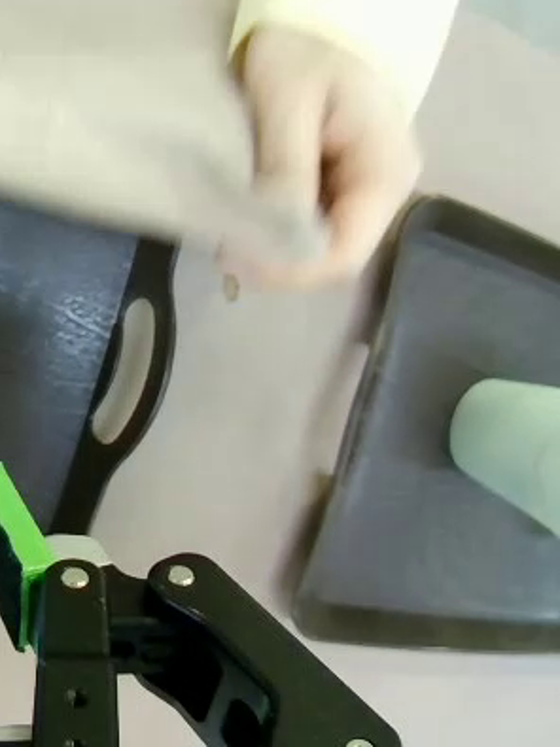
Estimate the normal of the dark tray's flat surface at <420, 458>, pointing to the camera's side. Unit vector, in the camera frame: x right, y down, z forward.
x=0.35, y=0.15, z=-0.93
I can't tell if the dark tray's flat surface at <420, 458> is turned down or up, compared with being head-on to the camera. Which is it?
down
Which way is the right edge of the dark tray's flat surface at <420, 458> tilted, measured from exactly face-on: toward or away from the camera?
away from the camera
